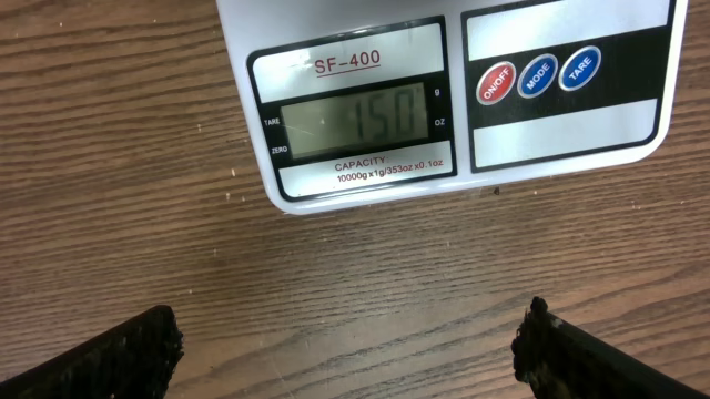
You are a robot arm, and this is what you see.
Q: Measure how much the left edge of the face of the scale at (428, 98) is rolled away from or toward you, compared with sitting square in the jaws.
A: 1° away from me
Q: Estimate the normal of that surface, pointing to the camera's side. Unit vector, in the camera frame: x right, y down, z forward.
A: x=-0.02, y=0.35, z=-0.94
